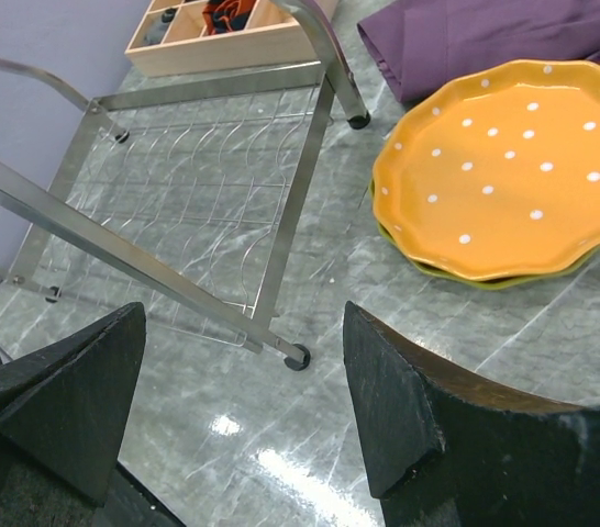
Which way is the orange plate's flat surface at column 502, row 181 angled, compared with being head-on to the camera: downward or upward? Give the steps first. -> Normal (right, down, forward): x=-0.46, y=-0.37, z=-0.80
Result: up
